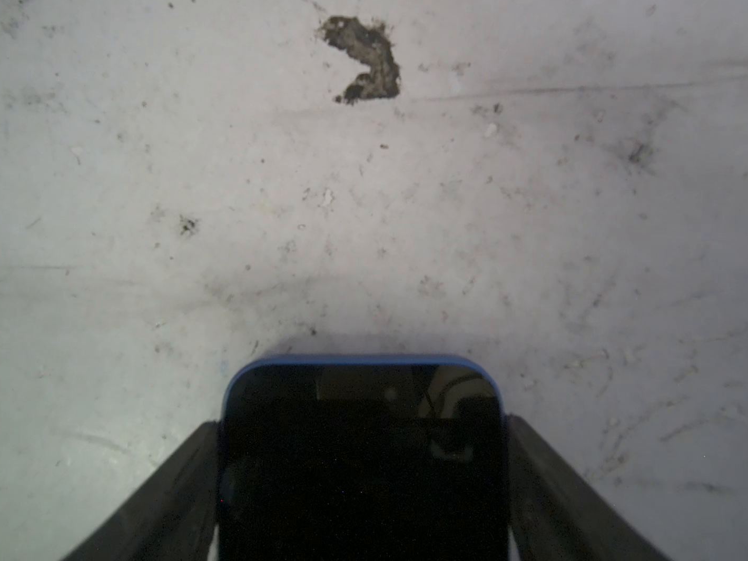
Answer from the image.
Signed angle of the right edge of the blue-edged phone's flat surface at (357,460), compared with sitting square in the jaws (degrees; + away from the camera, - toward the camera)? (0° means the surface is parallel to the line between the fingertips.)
-2
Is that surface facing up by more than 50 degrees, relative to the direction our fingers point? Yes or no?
No
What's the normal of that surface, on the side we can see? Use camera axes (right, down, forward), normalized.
(0.02, -0.01, -1.00)
